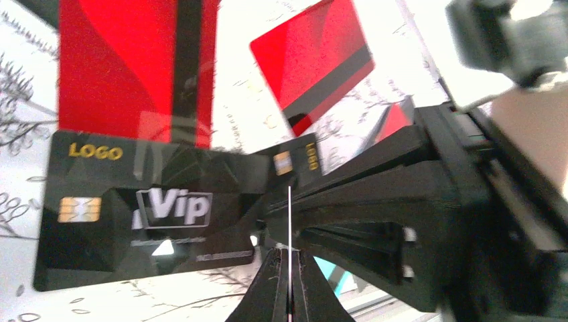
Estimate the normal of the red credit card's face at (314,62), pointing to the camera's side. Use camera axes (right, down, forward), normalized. (0.61, 0.07, -0.79)
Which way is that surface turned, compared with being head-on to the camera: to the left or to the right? Right.
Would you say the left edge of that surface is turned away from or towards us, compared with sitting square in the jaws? Towards.
